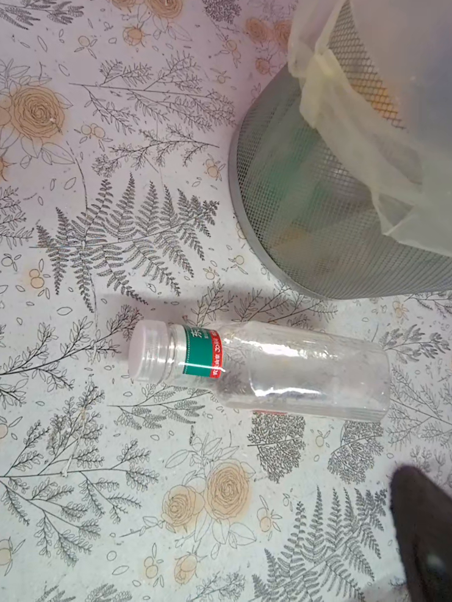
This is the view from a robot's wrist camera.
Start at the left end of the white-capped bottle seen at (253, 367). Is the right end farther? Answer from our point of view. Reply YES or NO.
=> YES
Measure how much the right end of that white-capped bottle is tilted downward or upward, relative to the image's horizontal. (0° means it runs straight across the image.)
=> 11° downward
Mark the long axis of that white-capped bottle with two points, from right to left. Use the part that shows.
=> (389, 395) and (129, 343)
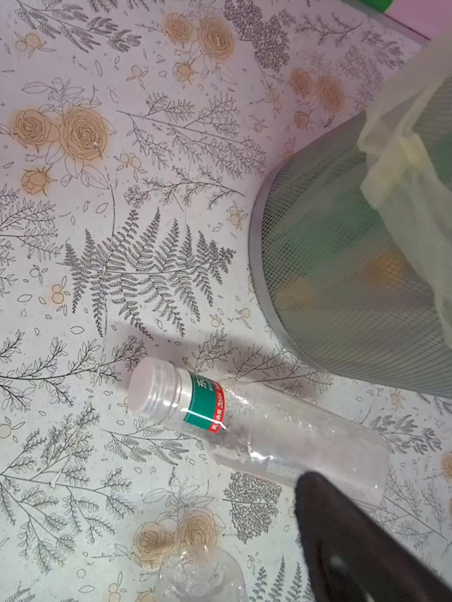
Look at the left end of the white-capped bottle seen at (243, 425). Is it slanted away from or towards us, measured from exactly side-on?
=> towards us
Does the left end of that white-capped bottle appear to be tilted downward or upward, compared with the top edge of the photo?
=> upward
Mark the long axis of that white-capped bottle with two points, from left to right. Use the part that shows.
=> (130, 380) and (386, 483)
